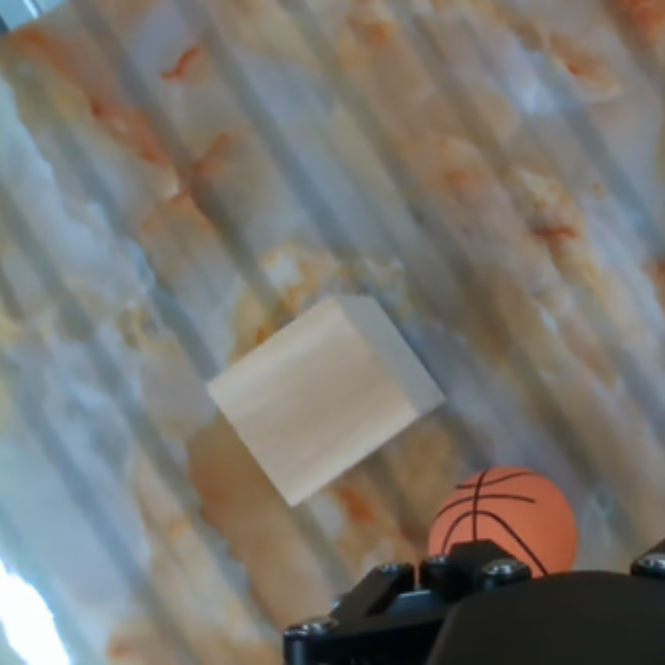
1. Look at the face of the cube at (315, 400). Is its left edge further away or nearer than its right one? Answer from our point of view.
Further away.
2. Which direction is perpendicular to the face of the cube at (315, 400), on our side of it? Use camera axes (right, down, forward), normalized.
(-0.34, 0.06, -0.94)
